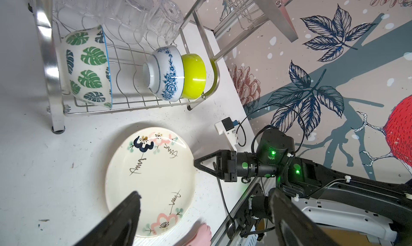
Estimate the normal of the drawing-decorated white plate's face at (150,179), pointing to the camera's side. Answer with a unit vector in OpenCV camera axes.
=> x=0.70, y=-0.30, z=-0.65
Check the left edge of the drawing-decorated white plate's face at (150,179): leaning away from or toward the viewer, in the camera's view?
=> toward the viewer
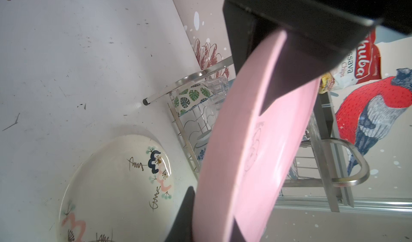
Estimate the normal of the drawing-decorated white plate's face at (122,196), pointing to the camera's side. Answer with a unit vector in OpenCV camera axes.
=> x=0.83, y=-0.19, z=-0.52
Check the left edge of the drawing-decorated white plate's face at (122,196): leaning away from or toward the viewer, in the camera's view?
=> toward the viewer
